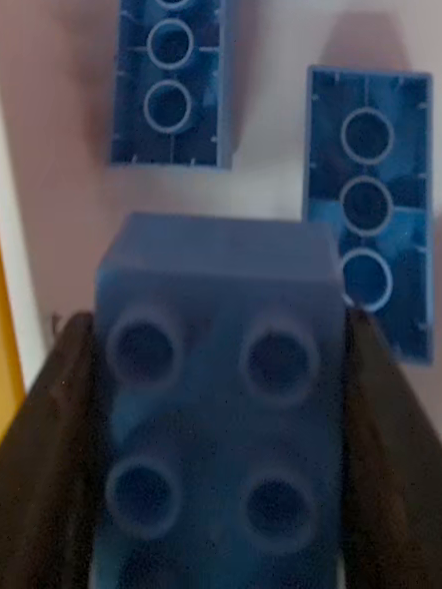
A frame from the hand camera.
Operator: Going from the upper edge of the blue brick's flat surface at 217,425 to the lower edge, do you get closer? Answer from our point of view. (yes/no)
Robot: No
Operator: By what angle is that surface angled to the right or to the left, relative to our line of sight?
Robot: Left by 3 degrees
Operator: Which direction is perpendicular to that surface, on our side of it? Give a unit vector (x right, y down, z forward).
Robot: (-0.04, 0.23, -0.97)
